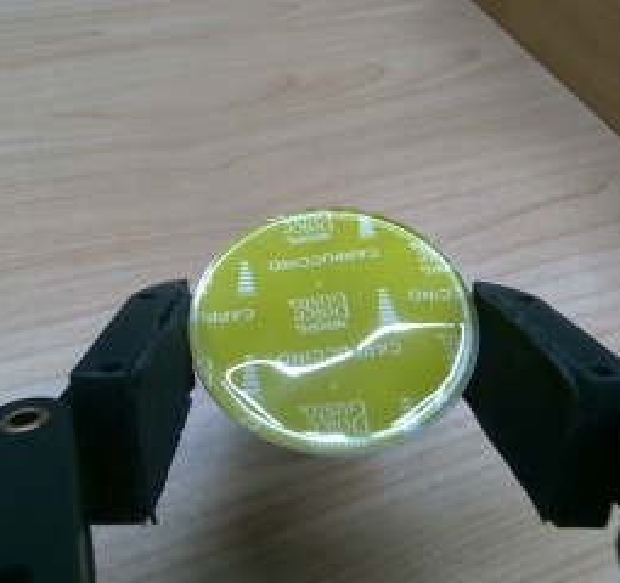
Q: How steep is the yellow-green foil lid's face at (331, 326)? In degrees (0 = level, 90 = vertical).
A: 11°
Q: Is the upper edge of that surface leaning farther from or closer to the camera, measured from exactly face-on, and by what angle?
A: farther by 24°
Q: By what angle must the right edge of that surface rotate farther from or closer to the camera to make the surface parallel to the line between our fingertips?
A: turn it farther from the camera by 6°
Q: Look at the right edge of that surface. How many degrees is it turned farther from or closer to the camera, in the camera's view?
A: closer by 1°
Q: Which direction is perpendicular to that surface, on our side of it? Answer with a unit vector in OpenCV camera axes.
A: (-0.05, -0.47, -0.88)
